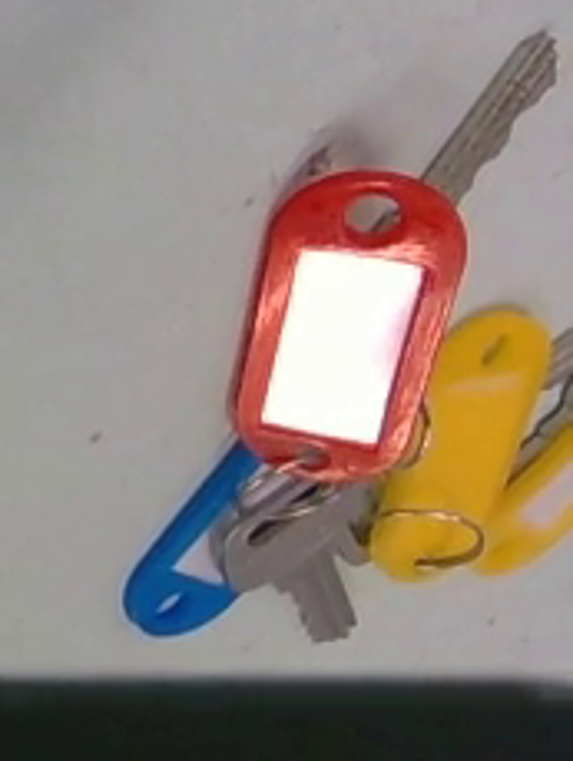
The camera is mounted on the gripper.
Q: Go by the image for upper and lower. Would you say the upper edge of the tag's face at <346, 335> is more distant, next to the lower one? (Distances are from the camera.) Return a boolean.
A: false
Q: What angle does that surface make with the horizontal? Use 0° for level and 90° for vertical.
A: 37 degrees
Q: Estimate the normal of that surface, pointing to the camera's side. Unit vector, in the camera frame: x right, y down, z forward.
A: (0.07, 0.53, -0.84)
